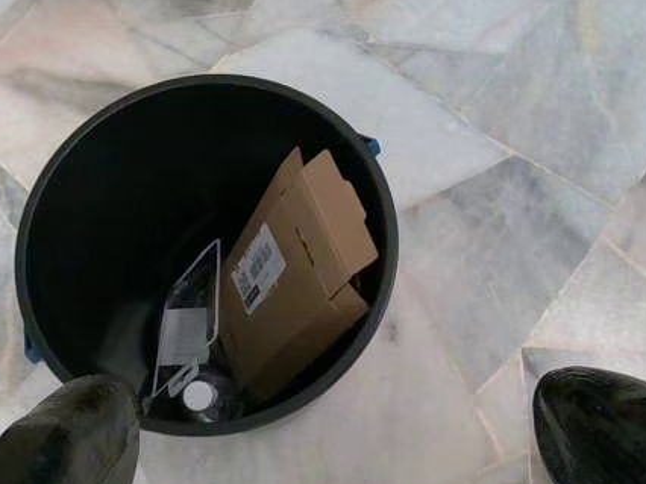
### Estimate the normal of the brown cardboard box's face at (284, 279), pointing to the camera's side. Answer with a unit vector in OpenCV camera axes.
(-0.82, 0.12, -0.56)

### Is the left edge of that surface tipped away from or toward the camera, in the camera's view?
Away from the camera

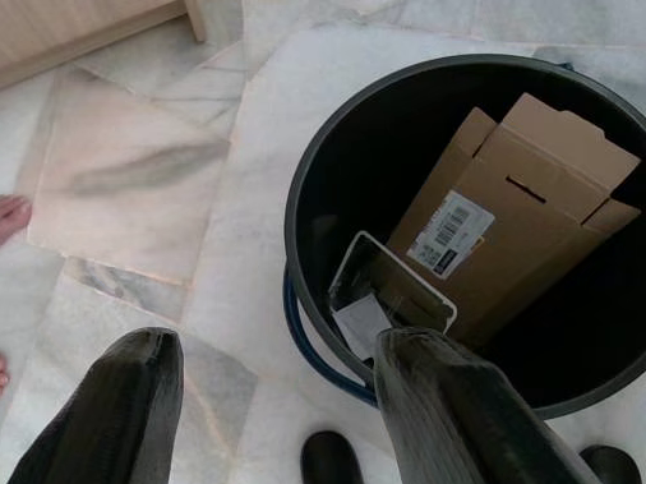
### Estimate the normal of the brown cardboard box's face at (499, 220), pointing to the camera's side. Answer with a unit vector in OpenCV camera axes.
(-0.56, 0.49, -0.67)

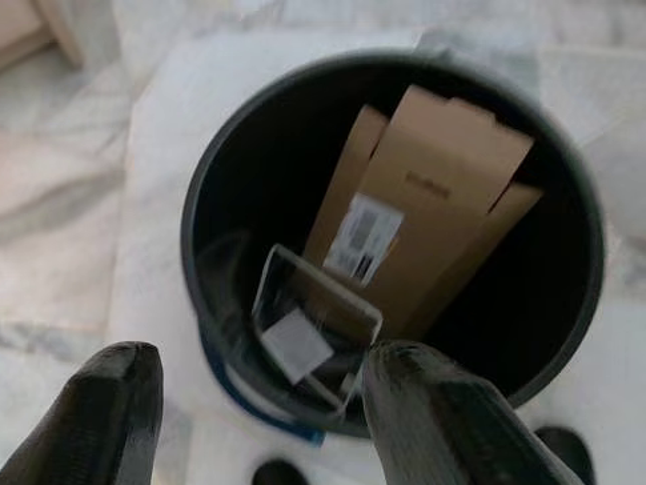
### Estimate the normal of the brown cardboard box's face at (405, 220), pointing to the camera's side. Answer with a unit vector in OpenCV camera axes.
(-0.40, 0.56, -0.73)

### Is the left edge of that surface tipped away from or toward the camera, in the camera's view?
Away from the camera

